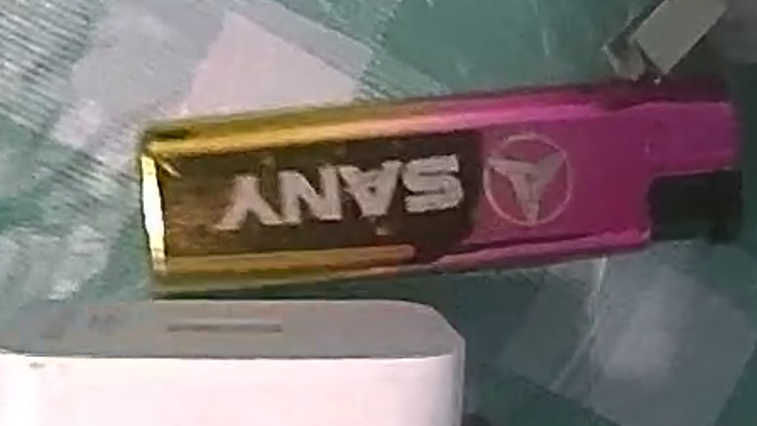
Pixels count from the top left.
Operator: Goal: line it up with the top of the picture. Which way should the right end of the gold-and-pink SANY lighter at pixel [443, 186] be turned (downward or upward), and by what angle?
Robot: Turn it 6 deg down
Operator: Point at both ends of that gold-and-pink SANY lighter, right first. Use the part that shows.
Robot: [741, 153] and [144, 217]
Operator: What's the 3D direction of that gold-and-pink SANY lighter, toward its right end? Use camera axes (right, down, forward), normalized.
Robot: [0.99, -0.10, 0.05]
